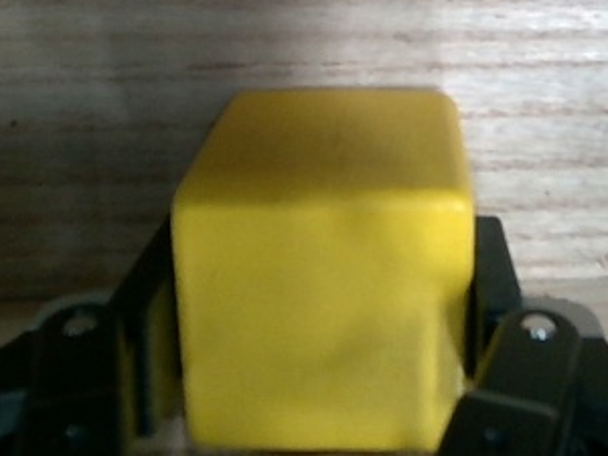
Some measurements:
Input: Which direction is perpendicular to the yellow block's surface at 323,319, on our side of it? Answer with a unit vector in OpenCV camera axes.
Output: x=-0.04, y=0.44, z=-0.90
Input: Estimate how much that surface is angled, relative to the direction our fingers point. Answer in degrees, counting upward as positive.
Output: -2
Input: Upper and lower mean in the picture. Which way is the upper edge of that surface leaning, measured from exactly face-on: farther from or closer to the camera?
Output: Closer to the camera.
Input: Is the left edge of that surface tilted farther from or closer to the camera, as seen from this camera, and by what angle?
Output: Farther from the camera by 1°.
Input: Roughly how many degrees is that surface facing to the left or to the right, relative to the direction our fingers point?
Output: To the right by 3°.
